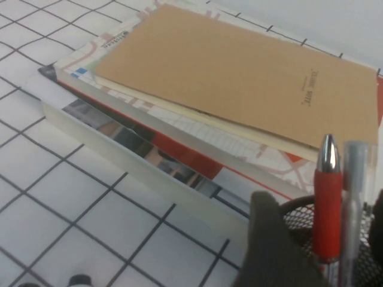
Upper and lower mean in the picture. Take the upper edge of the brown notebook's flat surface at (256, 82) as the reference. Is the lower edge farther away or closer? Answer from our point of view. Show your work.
Normal (right, down, forward): (0.13, -0.71, -0.70)
Result: Closer.

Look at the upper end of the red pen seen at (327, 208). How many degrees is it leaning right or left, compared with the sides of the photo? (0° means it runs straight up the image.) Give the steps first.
Ends: upper (328, 134); lower (325, 285)
Result: 1 degree right.

